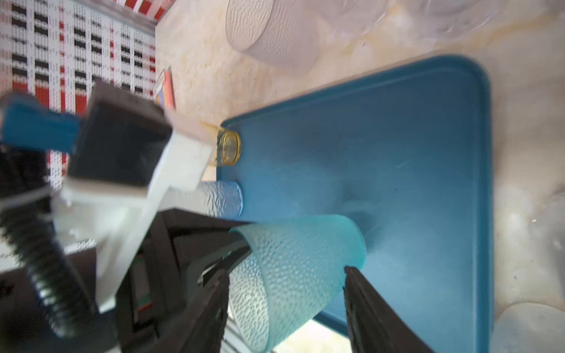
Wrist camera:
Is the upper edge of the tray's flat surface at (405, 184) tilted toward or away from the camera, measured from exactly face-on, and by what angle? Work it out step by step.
Normal (right, down, forward): x=-0.64, y=0.01, z=-0.77
Result: 2° toward
